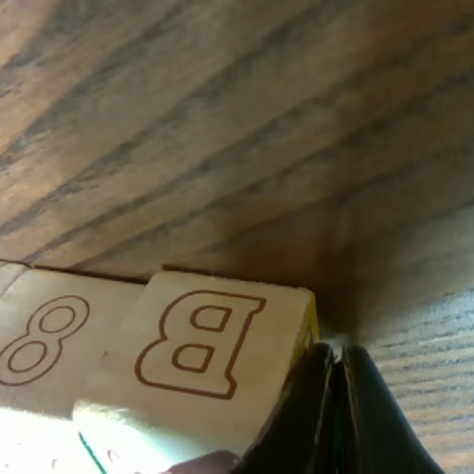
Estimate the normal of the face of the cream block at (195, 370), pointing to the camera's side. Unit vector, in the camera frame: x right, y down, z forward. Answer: x=-0.18, y=-0.67, z=-0.72
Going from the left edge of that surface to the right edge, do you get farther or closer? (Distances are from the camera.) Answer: closer
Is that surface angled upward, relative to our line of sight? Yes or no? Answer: yes
